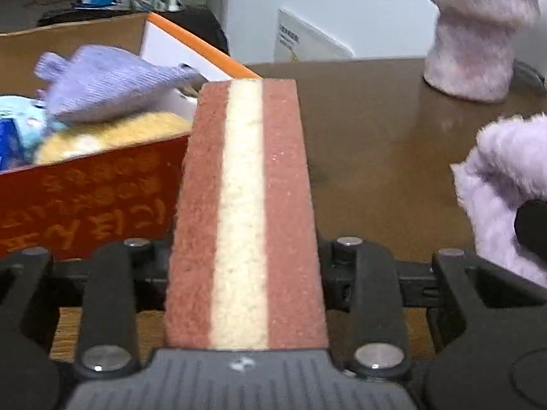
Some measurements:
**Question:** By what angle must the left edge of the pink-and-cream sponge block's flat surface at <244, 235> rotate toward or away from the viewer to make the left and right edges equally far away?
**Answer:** Turn it 2° toward the viewer

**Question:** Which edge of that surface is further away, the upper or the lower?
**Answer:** Upper

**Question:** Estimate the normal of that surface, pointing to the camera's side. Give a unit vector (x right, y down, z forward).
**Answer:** [0.01, -0.72, -0.70]

